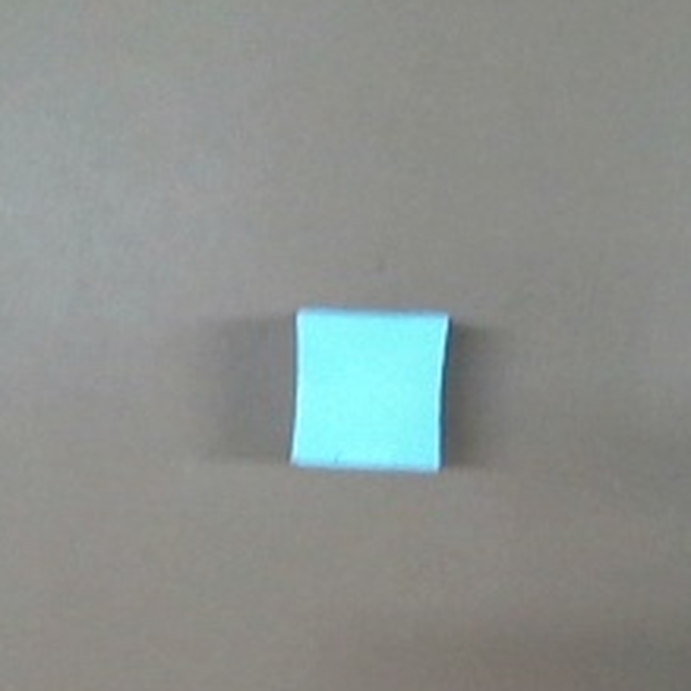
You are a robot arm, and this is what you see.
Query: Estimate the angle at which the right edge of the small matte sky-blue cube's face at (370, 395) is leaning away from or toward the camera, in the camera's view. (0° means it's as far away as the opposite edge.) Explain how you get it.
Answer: Normal (right, down, forward): x=0.00, y=0.00, z=-1.00
Result: Away by 1 degree.
